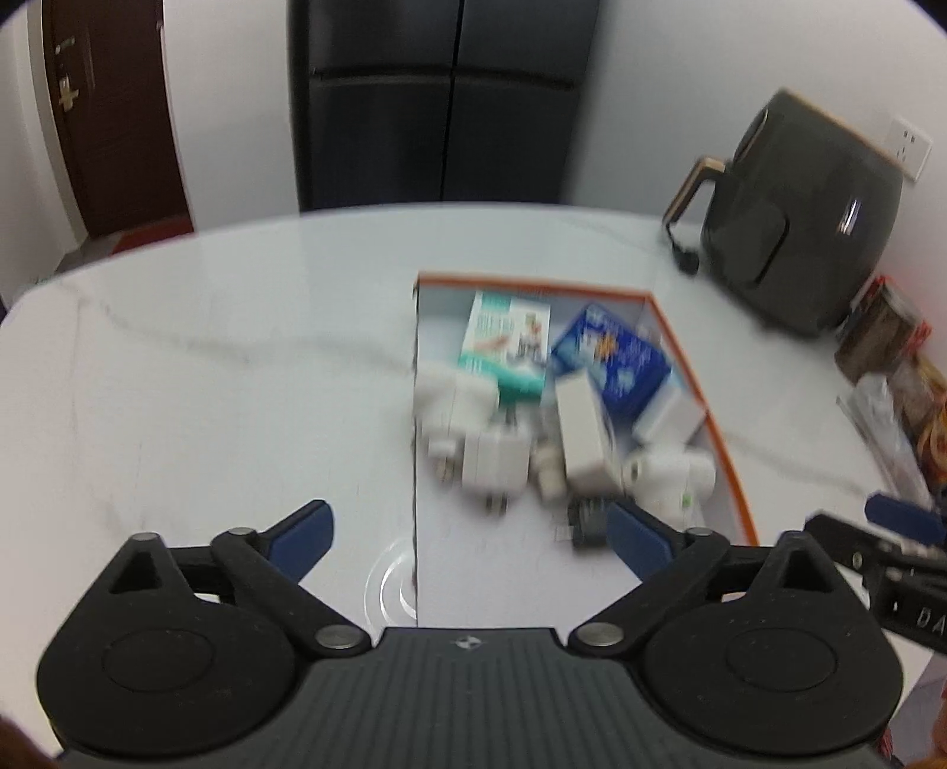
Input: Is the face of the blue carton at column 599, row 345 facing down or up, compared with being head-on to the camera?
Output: up
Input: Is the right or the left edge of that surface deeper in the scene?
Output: left
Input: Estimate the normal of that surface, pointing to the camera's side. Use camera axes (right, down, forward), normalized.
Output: [-0.59, -0.38, -0.71]
